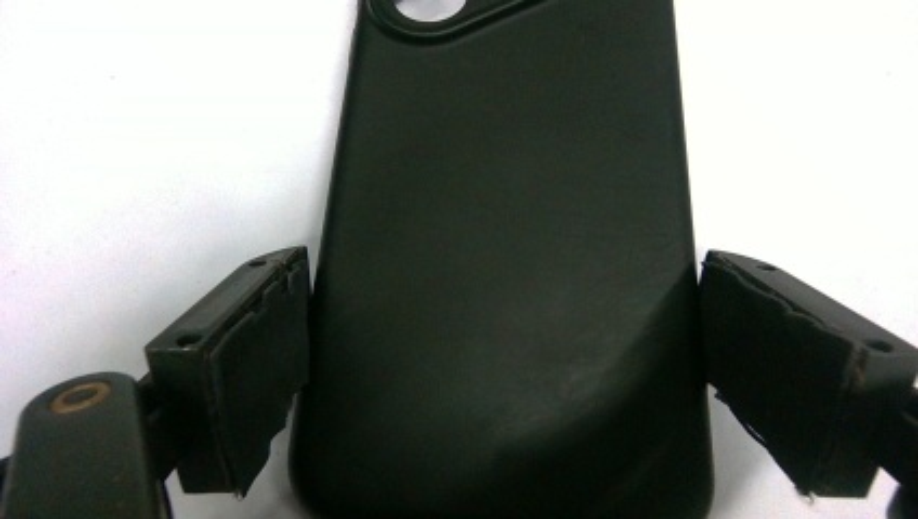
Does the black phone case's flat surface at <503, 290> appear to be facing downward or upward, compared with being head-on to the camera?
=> Up.
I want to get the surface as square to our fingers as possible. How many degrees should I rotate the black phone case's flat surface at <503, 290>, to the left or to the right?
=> Turn it 1 deg right.
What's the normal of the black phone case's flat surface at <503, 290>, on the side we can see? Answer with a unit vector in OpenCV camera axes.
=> x=-0.02, y=-0.28, z=-0.96
